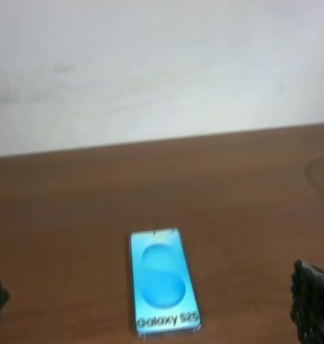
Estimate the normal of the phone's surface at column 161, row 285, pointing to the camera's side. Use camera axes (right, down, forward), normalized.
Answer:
x=-0.03, y=-0.84, z=-0.53
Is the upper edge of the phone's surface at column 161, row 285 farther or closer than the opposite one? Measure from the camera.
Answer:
Farther
